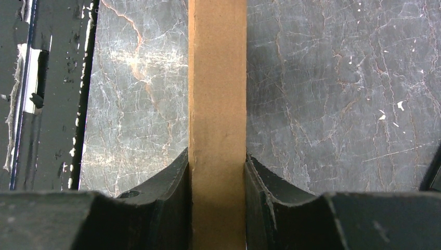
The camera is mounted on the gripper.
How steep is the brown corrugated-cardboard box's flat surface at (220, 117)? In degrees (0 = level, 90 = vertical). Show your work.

Normal (right, down, forward): [0.28, 0.01, -0.96]
Up: [0.04, -0.01, -1.00]
Result: 14°

